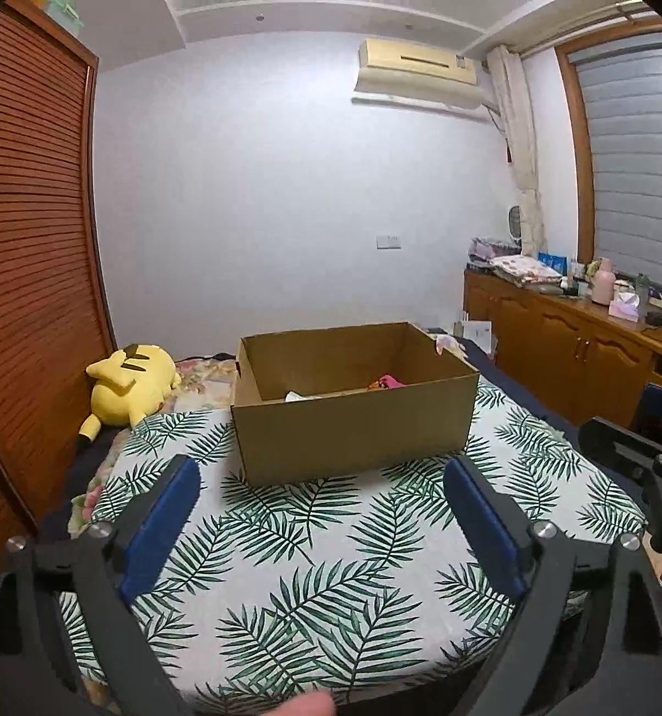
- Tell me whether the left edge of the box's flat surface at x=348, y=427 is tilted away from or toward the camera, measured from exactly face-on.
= Toward the camera.
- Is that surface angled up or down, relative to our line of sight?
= Down.
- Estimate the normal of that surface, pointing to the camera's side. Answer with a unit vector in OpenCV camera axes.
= x=0.21, y=0.42, z=-0.88
